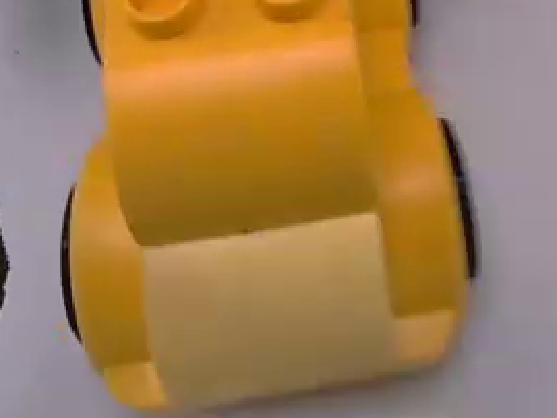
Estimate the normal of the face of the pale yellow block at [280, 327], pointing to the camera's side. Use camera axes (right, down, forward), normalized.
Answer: x=-0.03, y=0.62, z=-0.78
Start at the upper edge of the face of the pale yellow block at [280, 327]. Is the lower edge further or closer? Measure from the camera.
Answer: further
